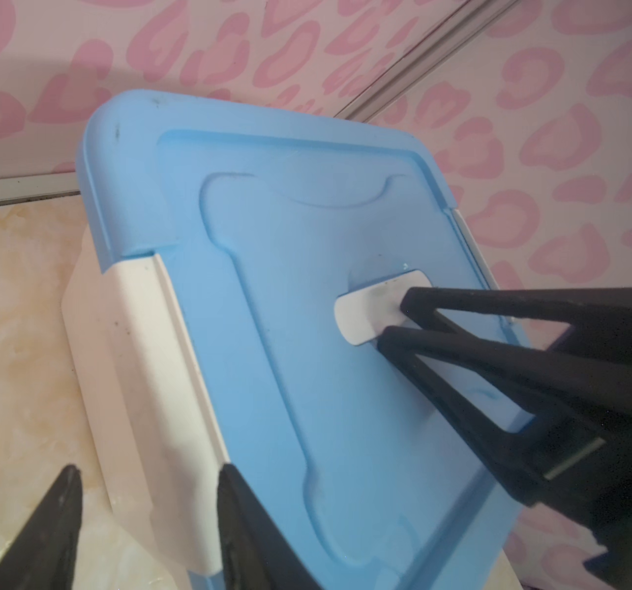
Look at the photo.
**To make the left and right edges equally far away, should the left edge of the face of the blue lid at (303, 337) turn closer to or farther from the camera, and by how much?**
Turn it 53 degrees farther from the camera.

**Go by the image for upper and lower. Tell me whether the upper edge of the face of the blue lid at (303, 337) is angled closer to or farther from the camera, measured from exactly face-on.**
Farther from the camera.

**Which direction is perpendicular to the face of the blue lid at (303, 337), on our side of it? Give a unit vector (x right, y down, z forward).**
[0.78, -0.32, -0.54]

